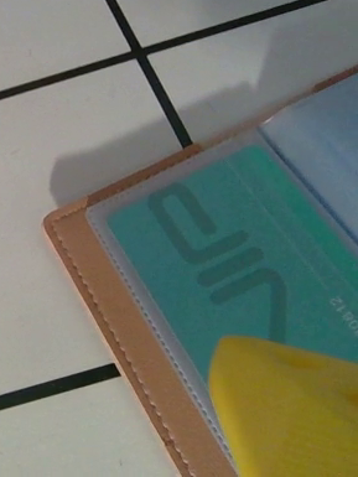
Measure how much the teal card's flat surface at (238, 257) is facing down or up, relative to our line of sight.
17 degrees up
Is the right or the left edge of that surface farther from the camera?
right
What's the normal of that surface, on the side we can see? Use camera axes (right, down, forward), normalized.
(0.17, -0.31, -0.94)
